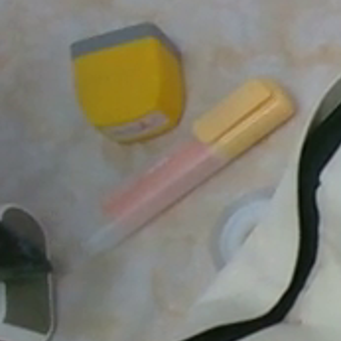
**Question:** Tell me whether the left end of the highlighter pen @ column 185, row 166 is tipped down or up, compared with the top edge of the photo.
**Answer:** Down.

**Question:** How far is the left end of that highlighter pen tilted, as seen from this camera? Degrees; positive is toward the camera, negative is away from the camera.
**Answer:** -10

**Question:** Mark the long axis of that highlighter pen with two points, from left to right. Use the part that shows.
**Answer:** column 82, row 249 and column 282, row 88

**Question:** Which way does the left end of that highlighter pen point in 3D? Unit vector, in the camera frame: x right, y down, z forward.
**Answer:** [-0.72, 0.67, 0.18]

